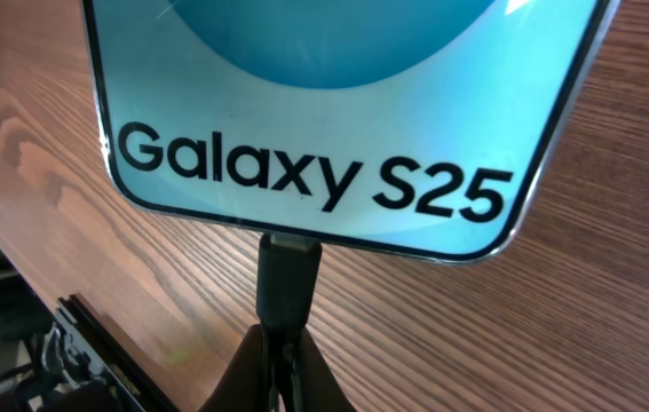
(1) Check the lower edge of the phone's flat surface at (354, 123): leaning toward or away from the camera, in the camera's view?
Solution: away
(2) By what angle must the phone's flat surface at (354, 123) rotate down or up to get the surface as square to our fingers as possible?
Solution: turn it 1° up
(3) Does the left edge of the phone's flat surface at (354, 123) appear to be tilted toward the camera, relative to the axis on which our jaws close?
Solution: no
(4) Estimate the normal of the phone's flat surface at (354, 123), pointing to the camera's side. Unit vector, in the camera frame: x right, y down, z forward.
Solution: x=-0.11, y=0.41, z=-0.90
